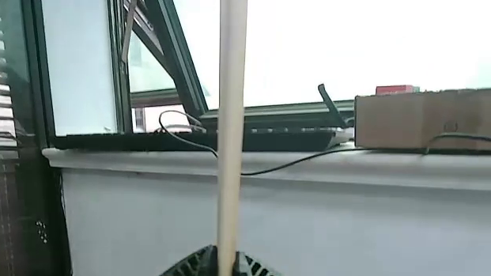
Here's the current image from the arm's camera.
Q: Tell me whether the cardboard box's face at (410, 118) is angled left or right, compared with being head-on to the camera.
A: Left
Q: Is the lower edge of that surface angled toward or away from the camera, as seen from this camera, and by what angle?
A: Away from the camera by 6°
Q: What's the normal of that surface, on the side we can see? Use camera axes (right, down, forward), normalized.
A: [-0.59, 0.16, -0.79]
